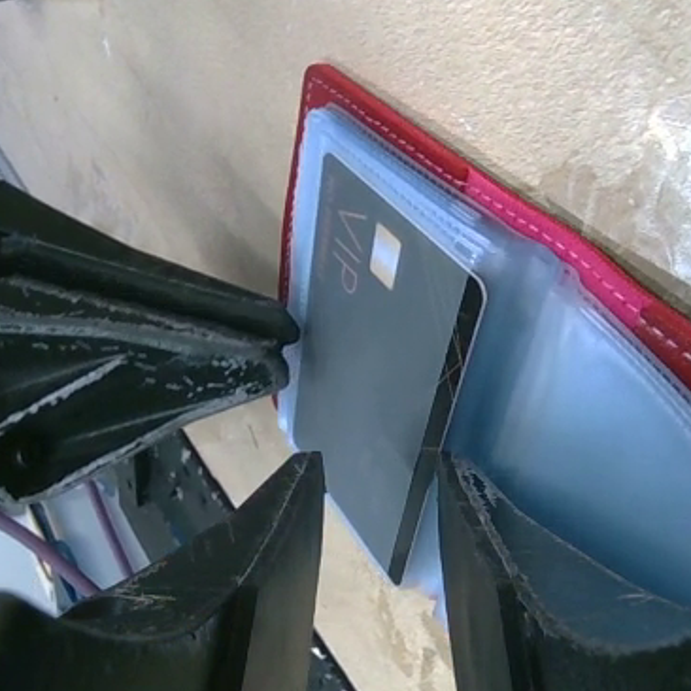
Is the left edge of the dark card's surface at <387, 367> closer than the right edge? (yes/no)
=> No
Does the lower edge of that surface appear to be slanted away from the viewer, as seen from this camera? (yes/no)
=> Yes
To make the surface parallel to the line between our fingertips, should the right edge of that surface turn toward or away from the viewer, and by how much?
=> Turn it away from the viewer by 56 deg
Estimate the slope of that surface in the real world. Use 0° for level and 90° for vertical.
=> 2 deg
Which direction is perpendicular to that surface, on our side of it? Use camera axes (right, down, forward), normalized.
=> (-0.85, 0.24, -0.47)
